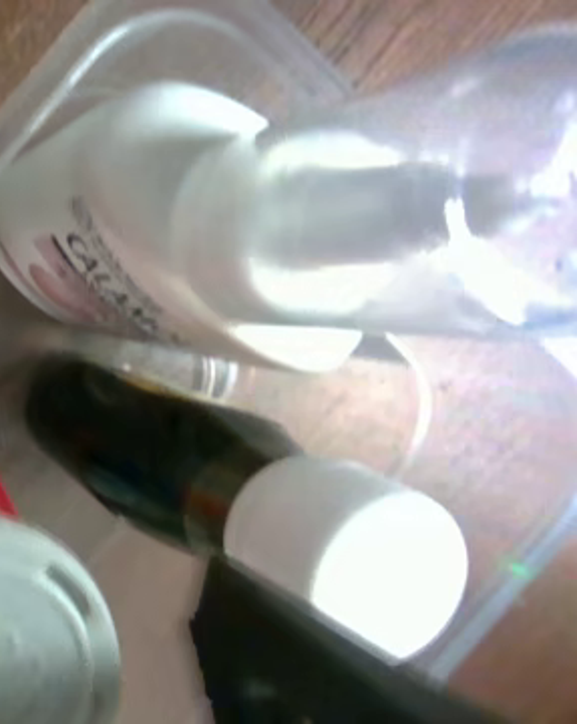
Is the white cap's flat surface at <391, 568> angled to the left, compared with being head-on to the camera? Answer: nope
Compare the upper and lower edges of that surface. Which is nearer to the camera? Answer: upper
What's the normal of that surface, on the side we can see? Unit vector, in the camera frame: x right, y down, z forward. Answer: (0.59, 0.14, -0.79)
